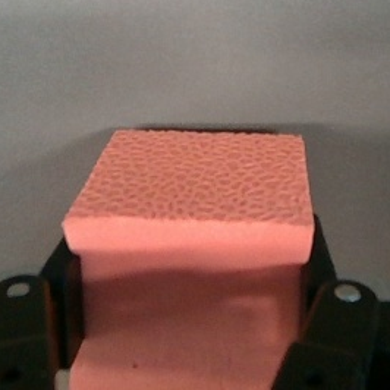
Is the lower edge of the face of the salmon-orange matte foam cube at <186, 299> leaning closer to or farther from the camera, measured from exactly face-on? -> farther from the camera
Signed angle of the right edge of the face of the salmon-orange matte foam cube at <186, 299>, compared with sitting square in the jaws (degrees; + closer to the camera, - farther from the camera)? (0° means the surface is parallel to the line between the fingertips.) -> 3
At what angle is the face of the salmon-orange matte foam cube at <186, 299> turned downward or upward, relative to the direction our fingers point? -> downward by 6°
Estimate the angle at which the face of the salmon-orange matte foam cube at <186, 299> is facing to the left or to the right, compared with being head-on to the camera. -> to the left by 9°
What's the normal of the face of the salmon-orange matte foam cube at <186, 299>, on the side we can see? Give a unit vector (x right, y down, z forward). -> x=-0.12, y=0.43, z=-0.90
